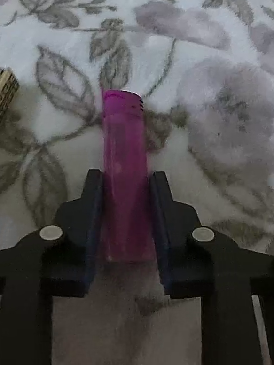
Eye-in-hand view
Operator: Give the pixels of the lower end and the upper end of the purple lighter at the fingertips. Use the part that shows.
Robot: (129, 261) and (122, 89)
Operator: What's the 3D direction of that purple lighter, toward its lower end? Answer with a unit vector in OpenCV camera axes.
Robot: (0.05, 0.95, -0.31)
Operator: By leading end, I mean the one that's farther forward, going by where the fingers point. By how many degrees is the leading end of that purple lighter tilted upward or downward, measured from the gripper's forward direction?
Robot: 41 deg up
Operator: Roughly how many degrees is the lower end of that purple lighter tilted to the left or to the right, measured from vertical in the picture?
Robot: 2 deg right
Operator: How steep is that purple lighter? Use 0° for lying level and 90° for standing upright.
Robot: 0 deg
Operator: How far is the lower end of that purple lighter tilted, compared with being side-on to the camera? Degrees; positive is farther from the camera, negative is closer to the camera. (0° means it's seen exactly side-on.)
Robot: -21
